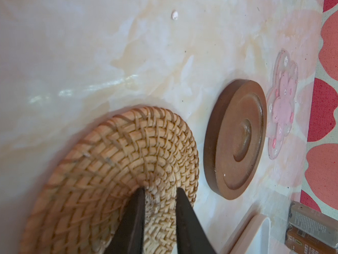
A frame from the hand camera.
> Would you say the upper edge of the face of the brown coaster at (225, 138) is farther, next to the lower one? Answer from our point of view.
no
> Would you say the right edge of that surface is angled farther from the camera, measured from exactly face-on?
yes
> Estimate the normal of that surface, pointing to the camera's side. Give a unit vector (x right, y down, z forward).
[0.69, 0.25, -0.68]
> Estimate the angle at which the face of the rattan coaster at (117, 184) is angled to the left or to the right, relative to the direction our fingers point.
41° to the right
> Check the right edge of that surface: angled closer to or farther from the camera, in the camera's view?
farther from the camera
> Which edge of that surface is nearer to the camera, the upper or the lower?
the upper edge
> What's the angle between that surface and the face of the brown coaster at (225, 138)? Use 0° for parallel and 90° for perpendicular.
4°
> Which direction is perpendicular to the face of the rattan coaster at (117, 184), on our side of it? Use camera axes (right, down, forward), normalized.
[0.67, 0.20, -0.72]
